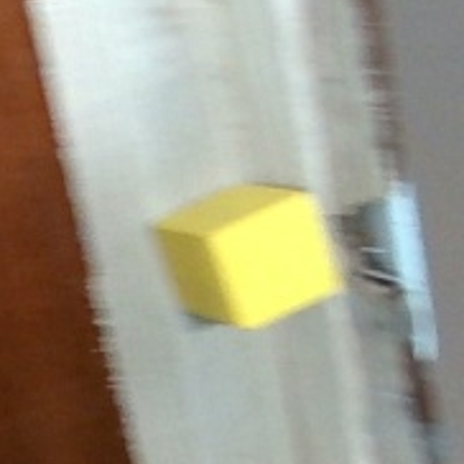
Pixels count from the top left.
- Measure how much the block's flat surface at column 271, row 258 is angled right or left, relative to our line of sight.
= Right by 32°
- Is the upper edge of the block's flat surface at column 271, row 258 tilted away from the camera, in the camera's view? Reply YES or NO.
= NO
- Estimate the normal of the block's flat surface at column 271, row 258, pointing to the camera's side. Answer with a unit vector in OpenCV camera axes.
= [0.50, 0.13, -0.86]
